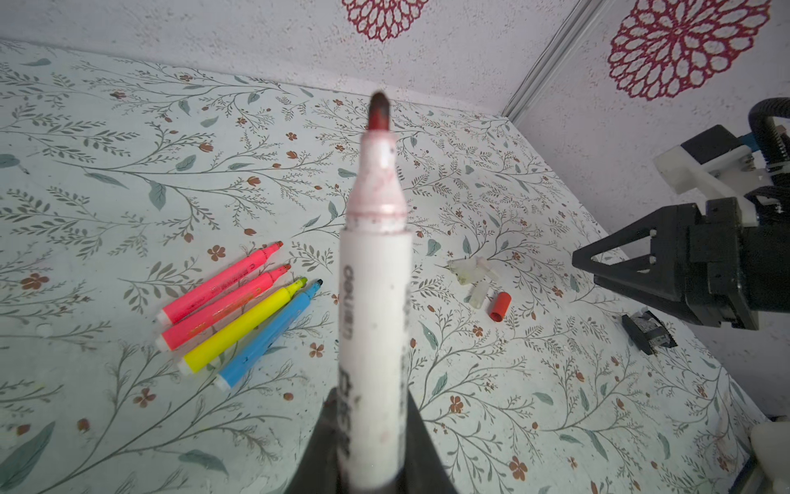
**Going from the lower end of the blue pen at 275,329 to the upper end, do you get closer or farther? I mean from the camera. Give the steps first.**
Ends: upper 321,280; lower 219,388
Axis, lower to upper (right, down, forward): (0.46, -0.56, 0.69)
Result: Farther

